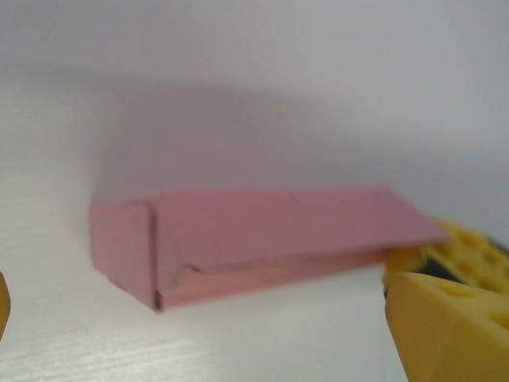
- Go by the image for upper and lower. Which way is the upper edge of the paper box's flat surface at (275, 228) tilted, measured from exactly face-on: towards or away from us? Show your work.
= Normal (right, down, forward): x=0.35, y=-0.79, z=-0.51
Result: away
